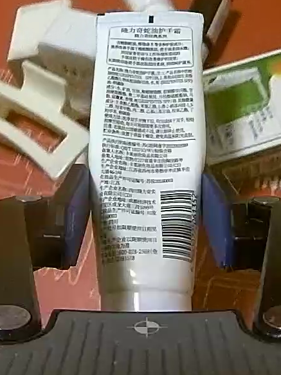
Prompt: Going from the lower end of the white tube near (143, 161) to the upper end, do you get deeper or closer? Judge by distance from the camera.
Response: deeper

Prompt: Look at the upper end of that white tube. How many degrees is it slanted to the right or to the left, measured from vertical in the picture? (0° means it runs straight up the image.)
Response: 0°

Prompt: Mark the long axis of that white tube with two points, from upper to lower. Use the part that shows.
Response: (144, 10) and (143, 311)

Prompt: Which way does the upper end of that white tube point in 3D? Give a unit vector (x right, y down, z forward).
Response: x=0.00, y=-0.96, z=0.29

